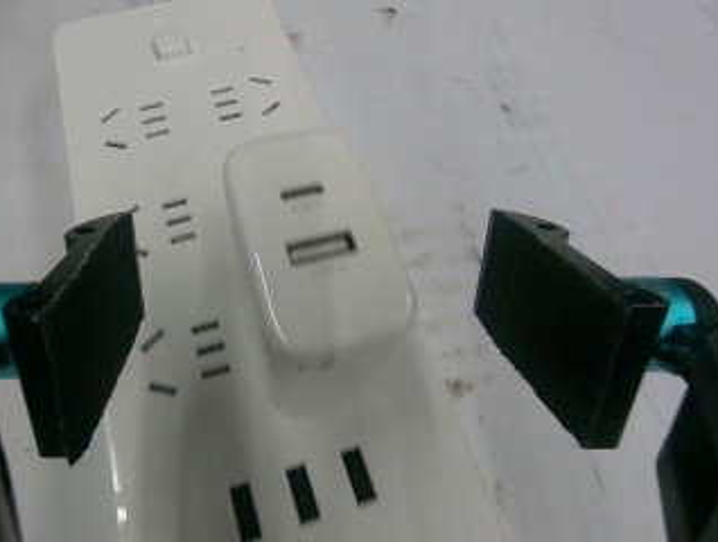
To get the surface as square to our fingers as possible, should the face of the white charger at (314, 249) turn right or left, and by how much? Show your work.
Normal (right, down, forward): [0.12, -0.43, -0.90]
Fingers: [-0.17, -0.31, 0.94]
Result: turn it right by 4 deg
